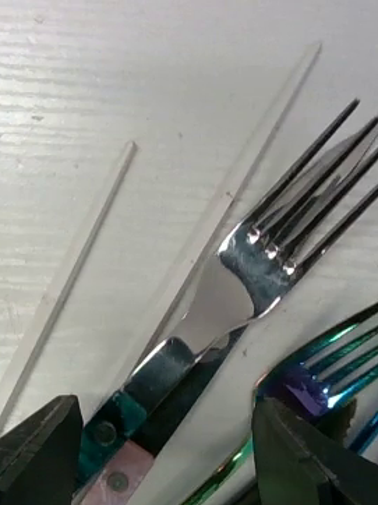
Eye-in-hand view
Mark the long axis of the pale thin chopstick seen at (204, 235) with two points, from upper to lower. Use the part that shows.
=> (317, 43) and (104, 404)
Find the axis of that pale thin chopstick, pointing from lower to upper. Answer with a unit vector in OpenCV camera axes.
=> (0.51, -0.86, 0.04)
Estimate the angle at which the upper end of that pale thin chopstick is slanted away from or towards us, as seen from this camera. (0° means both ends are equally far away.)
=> 5 degrees away
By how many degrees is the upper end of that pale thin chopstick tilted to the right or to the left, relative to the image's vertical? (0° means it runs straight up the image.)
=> 31 degrees right
